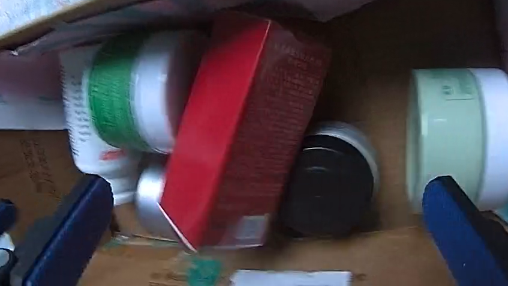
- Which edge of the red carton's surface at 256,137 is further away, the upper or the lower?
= The lower edge
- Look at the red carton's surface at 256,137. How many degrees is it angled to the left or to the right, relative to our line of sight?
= 38 degrees to the right
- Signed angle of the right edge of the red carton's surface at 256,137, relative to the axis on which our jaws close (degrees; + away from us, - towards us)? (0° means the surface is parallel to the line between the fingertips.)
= 37
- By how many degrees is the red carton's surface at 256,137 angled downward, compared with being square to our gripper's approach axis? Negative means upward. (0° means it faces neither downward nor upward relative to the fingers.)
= 1
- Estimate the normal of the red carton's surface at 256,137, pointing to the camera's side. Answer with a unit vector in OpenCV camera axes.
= (0.57, 0.36, -0.73)
